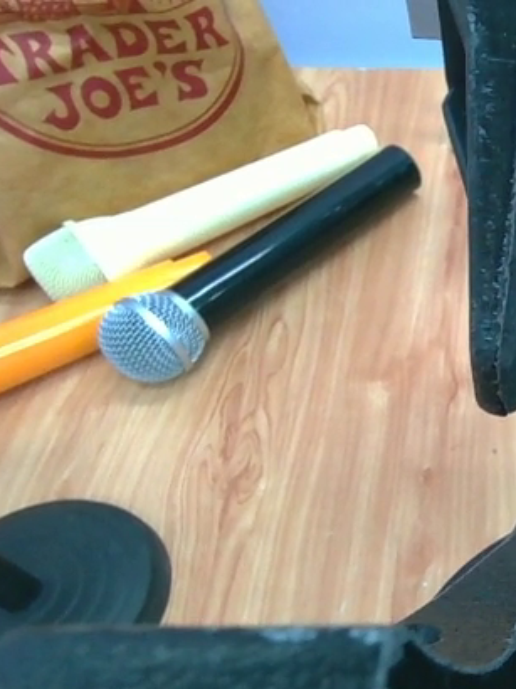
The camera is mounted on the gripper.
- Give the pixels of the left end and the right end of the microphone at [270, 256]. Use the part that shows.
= [115, 367] and [411, 157]
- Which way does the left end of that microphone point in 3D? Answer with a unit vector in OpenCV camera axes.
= [-0.71, 0.62, -0.33]
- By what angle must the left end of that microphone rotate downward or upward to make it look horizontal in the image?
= Turn it up by 35°
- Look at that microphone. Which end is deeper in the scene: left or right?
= Right
